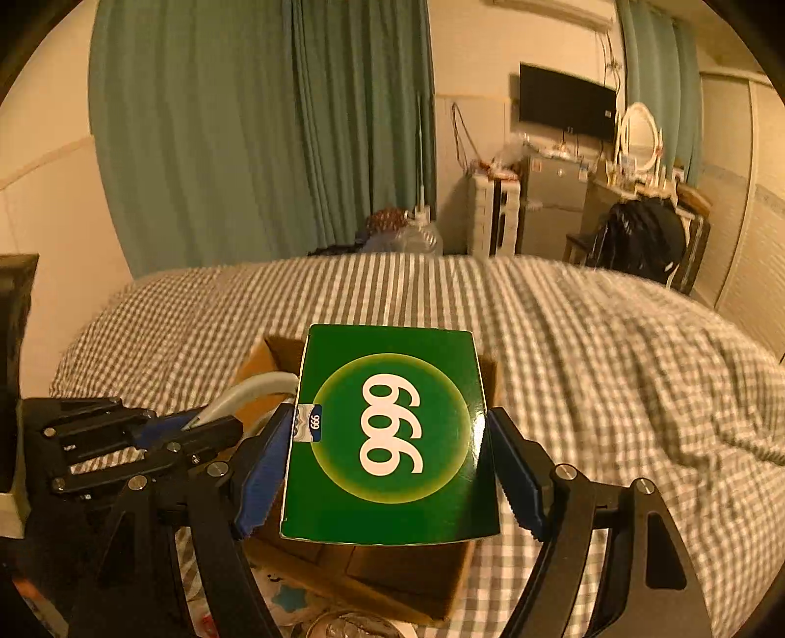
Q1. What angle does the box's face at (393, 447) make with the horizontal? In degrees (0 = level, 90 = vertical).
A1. 15 degrees

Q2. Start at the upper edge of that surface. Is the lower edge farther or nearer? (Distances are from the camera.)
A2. nearer

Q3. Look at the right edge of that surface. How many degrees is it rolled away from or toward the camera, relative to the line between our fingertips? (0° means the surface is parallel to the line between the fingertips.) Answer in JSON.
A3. {"direction": "away", "degrees": 2}

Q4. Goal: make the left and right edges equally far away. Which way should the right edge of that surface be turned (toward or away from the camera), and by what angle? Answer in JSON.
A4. {"turn": "toward", "degrees": 3}

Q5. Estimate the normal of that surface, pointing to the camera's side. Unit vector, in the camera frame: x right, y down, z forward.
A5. x=0.05, y=-0.63, z=-0.78

